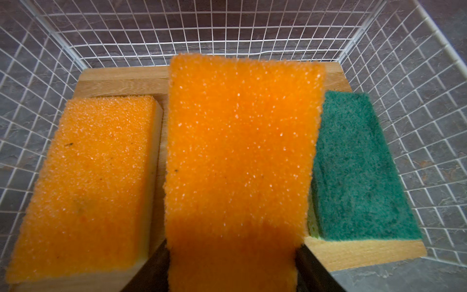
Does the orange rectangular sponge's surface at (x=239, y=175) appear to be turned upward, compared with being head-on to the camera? no
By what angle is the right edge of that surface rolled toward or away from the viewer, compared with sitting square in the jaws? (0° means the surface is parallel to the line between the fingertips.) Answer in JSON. {"direction": "away", "degrees": 1}
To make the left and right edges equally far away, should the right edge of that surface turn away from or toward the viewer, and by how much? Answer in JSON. {"turn": "toward", "degrees": 4}
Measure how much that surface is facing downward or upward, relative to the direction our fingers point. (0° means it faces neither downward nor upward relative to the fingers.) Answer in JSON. {"direction": "up", "degrees": 22}
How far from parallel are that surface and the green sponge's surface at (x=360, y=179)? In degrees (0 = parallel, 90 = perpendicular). 29°
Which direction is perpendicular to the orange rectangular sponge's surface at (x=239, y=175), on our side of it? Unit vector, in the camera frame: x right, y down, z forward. (0.03, 0.09, -1.00)
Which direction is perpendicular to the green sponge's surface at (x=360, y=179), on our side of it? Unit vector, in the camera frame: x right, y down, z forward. (0.05, -0.41, -0.91)
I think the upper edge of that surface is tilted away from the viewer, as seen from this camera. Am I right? yes
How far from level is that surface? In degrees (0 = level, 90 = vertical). 1°
